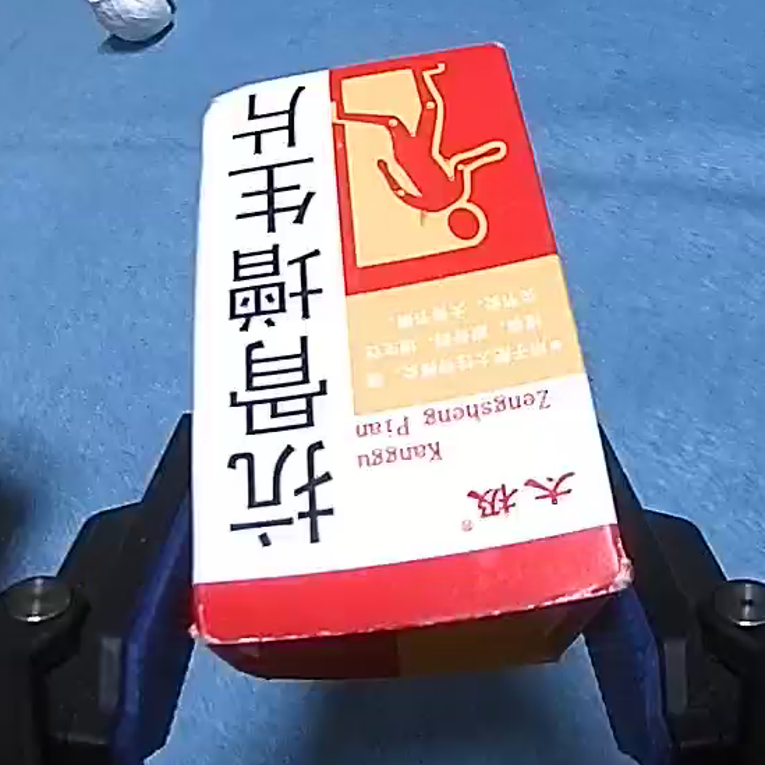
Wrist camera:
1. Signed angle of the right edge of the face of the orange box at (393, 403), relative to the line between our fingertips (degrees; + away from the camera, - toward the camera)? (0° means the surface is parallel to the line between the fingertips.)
-9
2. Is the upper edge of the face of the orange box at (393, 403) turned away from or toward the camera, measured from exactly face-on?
away
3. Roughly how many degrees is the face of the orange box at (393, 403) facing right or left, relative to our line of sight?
left by 9°
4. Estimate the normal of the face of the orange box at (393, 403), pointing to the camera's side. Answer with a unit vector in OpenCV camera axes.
[-0.15, -0.43, -0.89]
